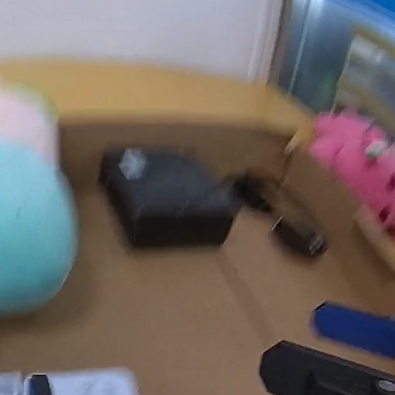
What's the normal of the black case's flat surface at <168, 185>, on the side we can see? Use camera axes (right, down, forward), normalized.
[0.29, -0.80, -0.52]
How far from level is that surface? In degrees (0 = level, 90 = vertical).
1 degree
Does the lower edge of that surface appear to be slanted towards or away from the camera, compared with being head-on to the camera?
Towards
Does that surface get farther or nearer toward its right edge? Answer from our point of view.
Farther
